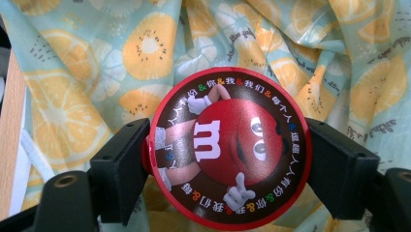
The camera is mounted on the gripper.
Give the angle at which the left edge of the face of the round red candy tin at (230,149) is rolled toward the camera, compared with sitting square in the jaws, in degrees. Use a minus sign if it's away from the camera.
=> 2
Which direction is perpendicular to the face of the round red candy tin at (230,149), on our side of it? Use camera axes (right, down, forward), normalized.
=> x=0.04, y=-0.18, z=-0.98
